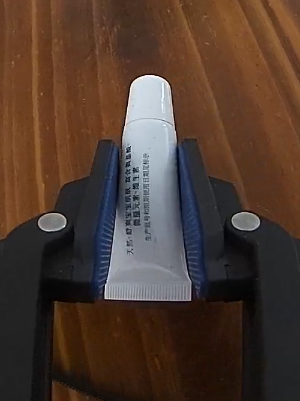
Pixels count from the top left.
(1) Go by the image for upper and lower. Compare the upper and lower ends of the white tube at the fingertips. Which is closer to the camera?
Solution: lower
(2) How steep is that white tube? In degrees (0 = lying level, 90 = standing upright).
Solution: 18°
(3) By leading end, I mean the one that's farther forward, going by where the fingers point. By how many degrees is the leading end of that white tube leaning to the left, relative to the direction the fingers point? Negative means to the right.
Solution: -1
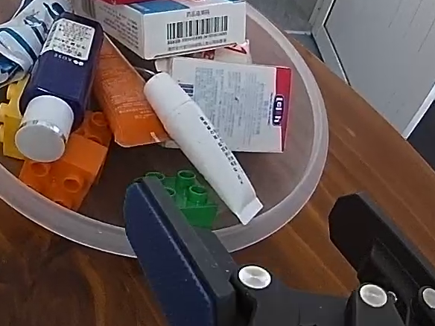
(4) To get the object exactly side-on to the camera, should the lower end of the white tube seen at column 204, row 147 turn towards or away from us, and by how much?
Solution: turn it 8° away from us
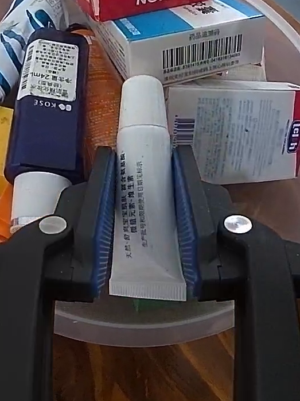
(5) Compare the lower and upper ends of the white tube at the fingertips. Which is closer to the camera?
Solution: lower
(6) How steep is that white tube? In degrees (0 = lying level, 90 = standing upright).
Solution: 8°
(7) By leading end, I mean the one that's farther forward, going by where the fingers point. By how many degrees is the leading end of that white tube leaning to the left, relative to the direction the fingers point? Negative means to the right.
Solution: 0
